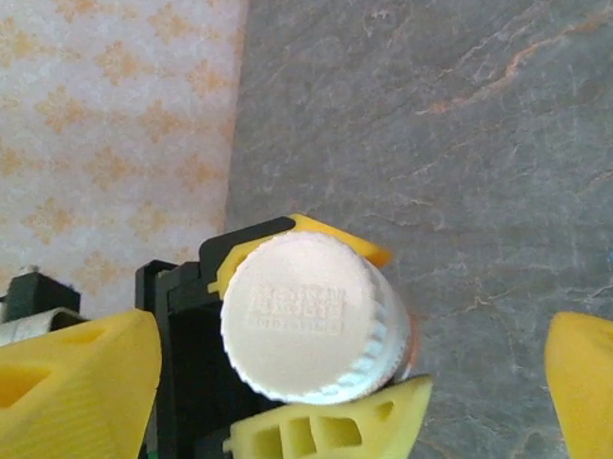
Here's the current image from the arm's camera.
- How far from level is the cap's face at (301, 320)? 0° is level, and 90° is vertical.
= 44 degrees
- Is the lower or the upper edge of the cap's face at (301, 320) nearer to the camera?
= lower
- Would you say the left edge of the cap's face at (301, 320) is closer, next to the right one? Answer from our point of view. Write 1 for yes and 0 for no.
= 0
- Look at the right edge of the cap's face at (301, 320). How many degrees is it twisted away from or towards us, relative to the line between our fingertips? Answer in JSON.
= {"direction": "towards", "degrees": 9}
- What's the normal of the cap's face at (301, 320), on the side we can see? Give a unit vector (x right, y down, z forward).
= x=-0.24, y=-0.31, z=-0.92
